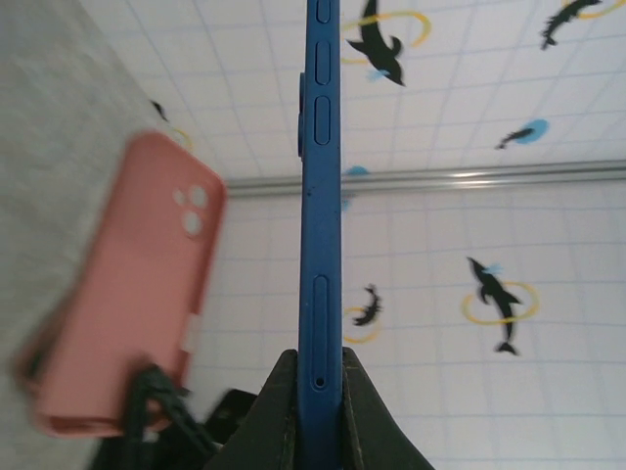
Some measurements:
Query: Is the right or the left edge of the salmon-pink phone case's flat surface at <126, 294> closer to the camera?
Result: The left edge.
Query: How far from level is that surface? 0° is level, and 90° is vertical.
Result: 24 degrees.
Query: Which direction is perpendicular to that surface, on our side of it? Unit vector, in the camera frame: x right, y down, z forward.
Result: (0.86, 0.01, -0.50)
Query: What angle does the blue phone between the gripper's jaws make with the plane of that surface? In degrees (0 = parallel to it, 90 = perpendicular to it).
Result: 7 degrees.
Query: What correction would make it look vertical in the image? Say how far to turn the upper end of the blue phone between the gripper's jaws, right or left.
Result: 0 degrees.
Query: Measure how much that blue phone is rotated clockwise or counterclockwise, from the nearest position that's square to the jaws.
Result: Clockwise by 1 degree.
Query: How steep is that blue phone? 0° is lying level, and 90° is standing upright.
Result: 1 degree.
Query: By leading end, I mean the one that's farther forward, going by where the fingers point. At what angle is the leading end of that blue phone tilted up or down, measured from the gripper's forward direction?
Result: Up by 48 degrees.
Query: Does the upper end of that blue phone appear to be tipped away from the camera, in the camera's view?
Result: Yes.
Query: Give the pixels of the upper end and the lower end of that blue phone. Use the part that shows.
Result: <321, 0> and <319, 469>
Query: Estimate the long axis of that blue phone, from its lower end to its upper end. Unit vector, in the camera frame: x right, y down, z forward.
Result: (0.01, -0.97, 0.25)
